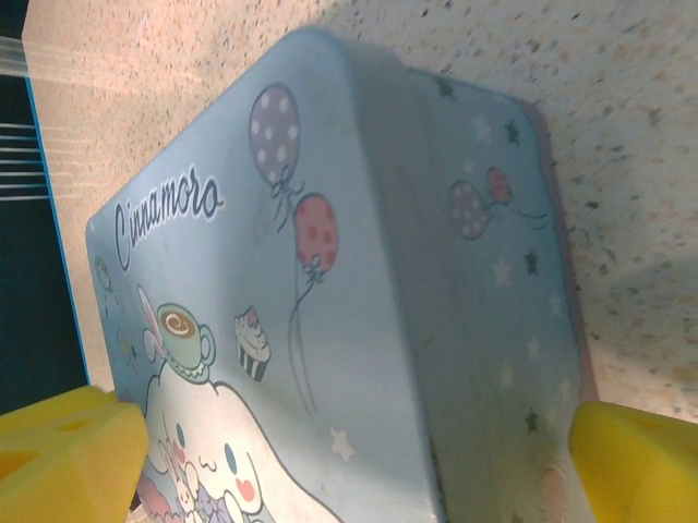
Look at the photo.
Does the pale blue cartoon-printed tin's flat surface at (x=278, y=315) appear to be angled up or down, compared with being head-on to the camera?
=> down
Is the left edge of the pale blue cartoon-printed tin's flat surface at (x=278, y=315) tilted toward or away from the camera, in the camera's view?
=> away
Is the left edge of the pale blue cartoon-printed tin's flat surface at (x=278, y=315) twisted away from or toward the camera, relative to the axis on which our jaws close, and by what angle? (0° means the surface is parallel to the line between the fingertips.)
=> away by 45 degrees
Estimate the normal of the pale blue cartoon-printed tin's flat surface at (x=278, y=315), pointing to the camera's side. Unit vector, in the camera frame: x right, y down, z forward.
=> (-0.72, 0.15, -0.68)
